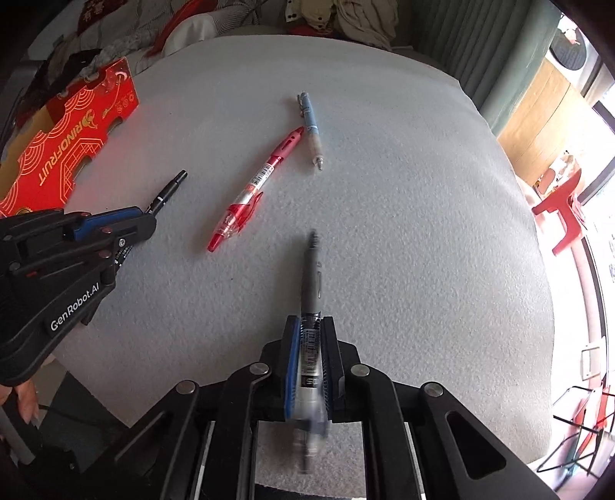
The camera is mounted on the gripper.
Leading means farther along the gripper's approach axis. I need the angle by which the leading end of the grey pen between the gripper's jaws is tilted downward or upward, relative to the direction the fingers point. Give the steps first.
Ends: upper (311, 230); lower (310, 472)
Axis, lower to upper (right, down, forward): [0.01, -0.87, 0.50]
Fingers: [0.00, -0.20, 0.98]
Result: Upward by 49 degrees
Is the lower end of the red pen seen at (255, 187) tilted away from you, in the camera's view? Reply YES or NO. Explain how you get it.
Ends: lower (213, 253); upper (302, 125)
Axis, upper to lower (right, down, forward): [-0.36, 0.82, -0.45]
Result: NO
